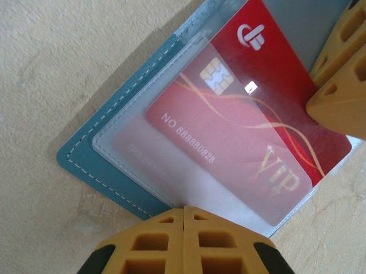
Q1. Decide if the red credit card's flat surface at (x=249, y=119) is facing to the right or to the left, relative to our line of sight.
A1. To the right

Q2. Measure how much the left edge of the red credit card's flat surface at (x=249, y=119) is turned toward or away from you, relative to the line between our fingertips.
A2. Toward me by 15°

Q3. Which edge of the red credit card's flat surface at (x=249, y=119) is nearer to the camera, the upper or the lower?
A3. The upper edge

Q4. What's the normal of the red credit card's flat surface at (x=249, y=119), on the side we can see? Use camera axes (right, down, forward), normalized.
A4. x=0.26, y=0.31, z=-0.91

